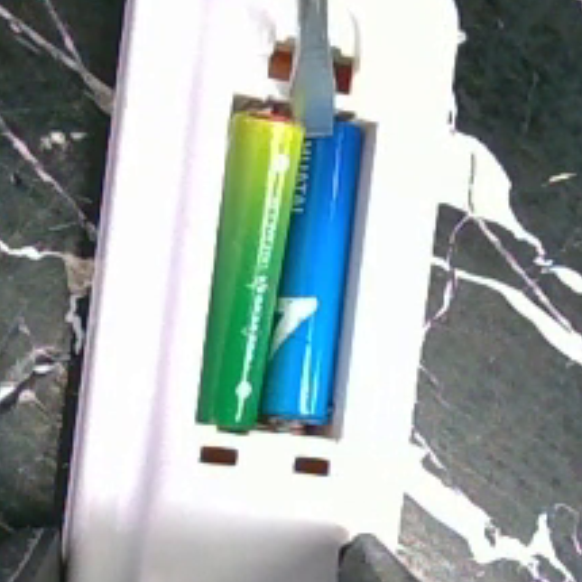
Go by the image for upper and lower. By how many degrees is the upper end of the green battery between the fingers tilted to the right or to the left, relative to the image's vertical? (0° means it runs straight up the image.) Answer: 8 degrees to the right.
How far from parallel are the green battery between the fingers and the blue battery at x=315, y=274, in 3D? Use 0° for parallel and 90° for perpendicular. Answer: 3 degrees.
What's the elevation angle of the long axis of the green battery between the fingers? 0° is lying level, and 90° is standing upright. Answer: 6 degrees.
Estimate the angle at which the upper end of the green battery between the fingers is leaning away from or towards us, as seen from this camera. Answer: 3 degrees away from us.
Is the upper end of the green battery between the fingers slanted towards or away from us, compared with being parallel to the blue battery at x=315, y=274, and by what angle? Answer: 3 degrees towards us.
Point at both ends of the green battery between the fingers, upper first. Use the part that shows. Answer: x=268, y=111 and x=225, y=429
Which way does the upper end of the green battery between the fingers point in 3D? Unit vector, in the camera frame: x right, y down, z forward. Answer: (0.13, -0.99, 0.04)
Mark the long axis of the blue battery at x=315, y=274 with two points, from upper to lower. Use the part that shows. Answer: x=336, y=120 and x=295, y=423
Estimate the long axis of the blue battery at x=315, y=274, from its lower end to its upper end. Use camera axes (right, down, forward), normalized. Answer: (0.13, -0.99, 0.09)
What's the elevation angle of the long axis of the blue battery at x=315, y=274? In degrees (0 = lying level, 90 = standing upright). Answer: 4 degrees.
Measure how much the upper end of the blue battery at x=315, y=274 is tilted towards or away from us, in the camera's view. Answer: 6 degrees away from us.
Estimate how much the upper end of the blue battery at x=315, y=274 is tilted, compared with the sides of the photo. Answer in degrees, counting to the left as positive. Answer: -8
